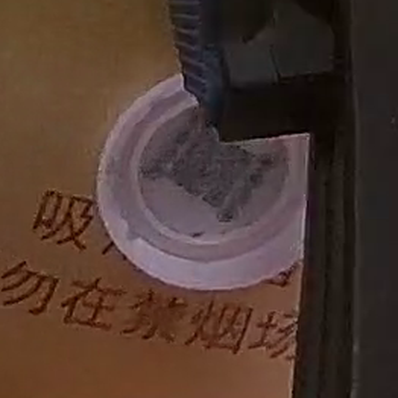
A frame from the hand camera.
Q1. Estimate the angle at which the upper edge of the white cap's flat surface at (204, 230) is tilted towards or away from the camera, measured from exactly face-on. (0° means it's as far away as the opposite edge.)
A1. 7 degrees towards the camera

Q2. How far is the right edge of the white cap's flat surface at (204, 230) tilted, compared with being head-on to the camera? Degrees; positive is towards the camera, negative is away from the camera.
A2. -2

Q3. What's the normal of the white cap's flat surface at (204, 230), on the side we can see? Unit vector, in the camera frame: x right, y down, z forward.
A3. x=0.02, y=0.09, z=-1.00

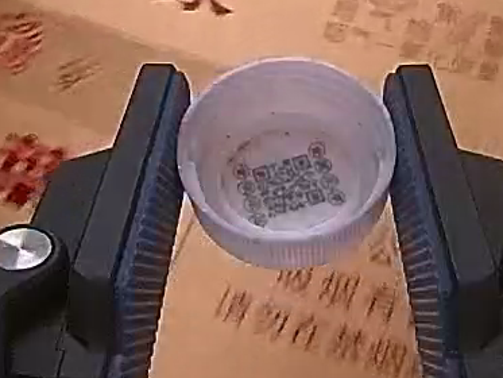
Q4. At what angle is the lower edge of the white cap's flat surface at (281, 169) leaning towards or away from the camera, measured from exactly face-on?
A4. 6 degrees towards the camera

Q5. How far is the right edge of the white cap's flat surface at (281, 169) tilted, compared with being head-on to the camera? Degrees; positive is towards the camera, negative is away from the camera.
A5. 6

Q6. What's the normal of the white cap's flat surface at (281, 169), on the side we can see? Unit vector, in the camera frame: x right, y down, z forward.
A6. x=-0.15, y=-0.08, z=-0.99

